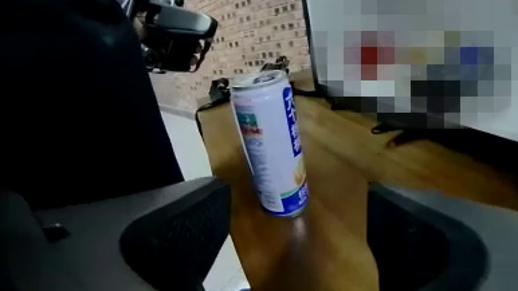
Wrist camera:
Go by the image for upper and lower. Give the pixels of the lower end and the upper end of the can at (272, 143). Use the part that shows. (290, 217) and (257, 72)
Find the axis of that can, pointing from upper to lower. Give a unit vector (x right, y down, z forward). (0.22, 0.86, 0.47)
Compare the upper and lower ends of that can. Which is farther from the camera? The lower end.
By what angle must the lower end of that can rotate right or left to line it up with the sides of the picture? Turn it left by 13 degrees.
